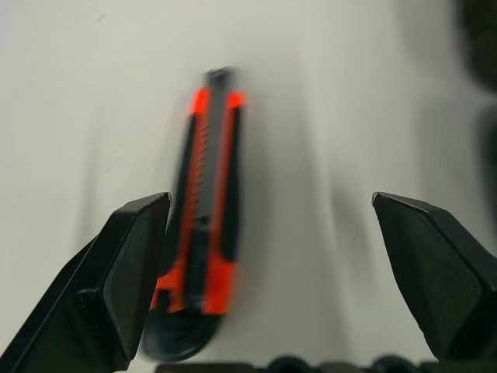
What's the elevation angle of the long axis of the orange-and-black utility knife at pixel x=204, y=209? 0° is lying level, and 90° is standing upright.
1°
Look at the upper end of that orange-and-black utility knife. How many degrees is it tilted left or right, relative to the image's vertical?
5° right
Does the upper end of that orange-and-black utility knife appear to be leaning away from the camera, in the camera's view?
yes
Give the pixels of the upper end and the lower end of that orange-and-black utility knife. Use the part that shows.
x=218, y=66 and x=190, y=362
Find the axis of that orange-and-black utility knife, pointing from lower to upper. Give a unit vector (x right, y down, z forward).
(0.04, -0.93, 0.36)
